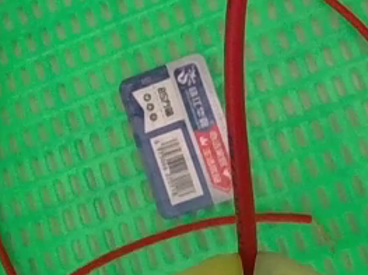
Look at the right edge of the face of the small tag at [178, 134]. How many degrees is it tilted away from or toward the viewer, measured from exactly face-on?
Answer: Toward by 14°.
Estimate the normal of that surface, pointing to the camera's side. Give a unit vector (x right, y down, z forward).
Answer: [-0.24, 0.01, -0.97]
